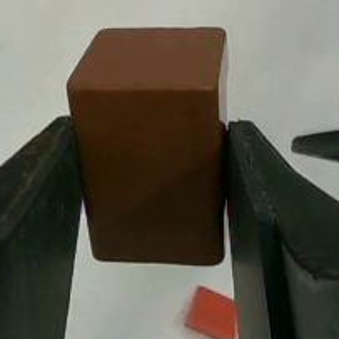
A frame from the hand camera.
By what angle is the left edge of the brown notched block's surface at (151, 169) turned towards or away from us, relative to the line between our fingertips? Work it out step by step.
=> Normal (right, down, forward): x=-0.12, y=0.58, z=-0.80
Line between the fingertips: x=1.00, y=0.00, z=-0.01
Result: 6° away
